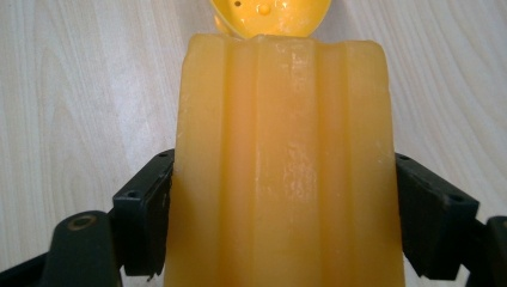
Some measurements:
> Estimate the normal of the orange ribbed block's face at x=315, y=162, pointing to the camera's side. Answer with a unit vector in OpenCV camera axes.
[0.01, -0.16, -0.99]
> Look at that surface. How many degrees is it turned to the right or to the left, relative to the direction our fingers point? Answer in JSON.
{"direction": "none", "degrees": 0}
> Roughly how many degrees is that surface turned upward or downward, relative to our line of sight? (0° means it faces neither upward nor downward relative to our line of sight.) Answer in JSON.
{"direction": "up", "degrees": 6}
